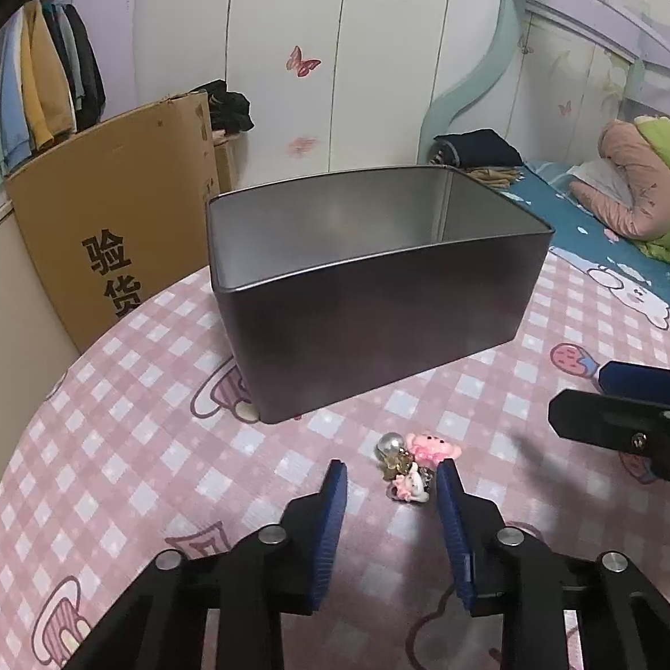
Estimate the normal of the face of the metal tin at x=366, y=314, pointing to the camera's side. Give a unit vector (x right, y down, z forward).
(0.35, 0.62, -0.70)
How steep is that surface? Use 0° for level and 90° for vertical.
90 deg
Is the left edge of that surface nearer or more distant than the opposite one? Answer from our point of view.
nearer
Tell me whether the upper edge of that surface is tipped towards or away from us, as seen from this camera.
towards
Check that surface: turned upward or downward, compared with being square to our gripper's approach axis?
down
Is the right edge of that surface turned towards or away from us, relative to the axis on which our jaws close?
away
